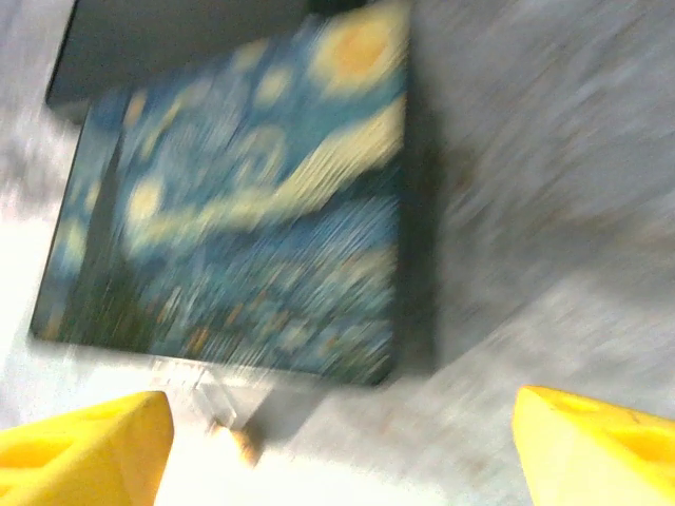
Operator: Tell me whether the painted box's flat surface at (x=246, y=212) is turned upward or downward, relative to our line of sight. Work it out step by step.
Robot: Normal (right, down, forward): (-0.45, -0.24, -0.86)
Result: Up
